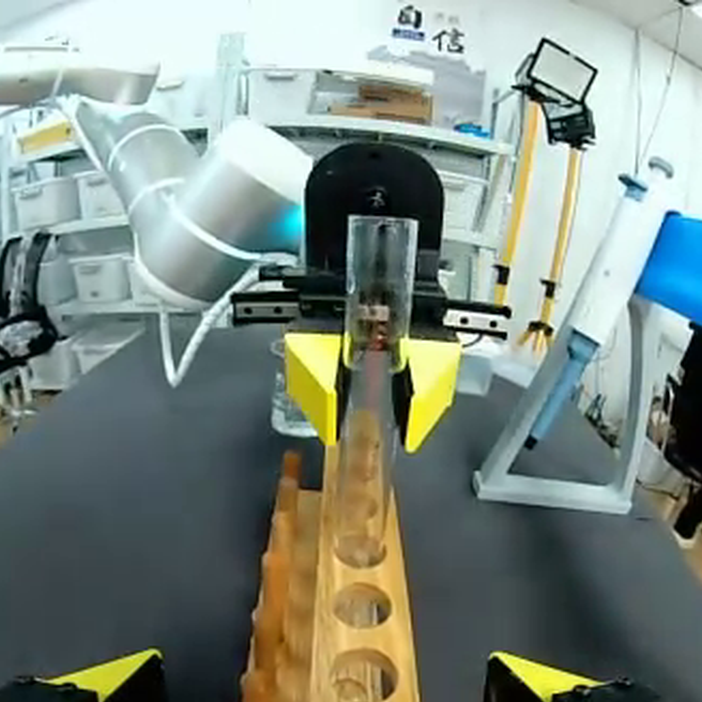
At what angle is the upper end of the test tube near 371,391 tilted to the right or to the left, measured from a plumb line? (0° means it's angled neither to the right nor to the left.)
To the left by 3°
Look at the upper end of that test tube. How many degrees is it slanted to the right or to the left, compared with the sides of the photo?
To the right by 4°
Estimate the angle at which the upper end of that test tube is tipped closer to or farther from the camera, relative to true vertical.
Farther from the camera by 4°
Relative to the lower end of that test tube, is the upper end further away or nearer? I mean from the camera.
Nearer
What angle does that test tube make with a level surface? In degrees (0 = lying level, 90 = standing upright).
85°
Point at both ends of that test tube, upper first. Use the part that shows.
382,216 and 356,566
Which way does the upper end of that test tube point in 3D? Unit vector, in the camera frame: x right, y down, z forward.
(0.05, -0.97, -0.23)
